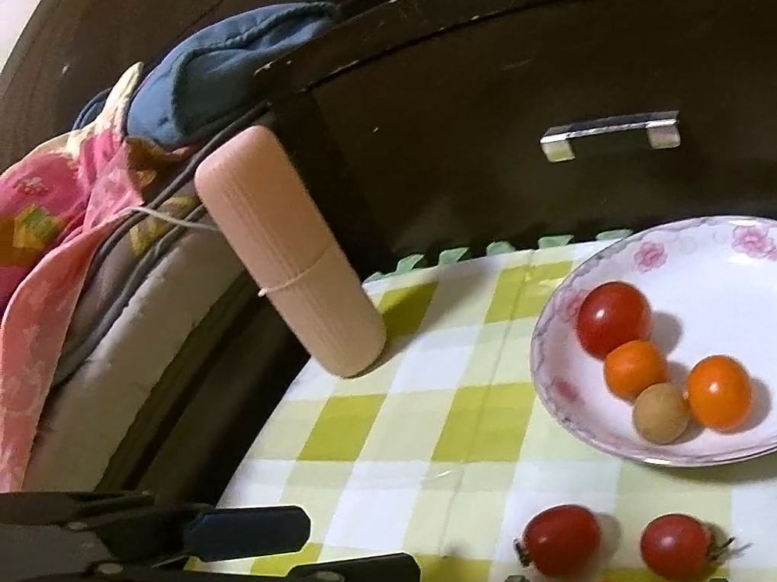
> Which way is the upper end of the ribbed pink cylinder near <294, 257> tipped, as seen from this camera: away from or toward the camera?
Toward the camera.
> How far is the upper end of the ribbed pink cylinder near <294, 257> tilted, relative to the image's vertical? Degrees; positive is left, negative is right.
30
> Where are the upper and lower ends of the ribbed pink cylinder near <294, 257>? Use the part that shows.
<229, 139> and <366, 373>
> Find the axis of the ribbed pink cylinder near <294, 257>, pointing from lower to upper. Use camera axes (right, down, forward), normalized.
(-0.43, -0.78, -0.46)
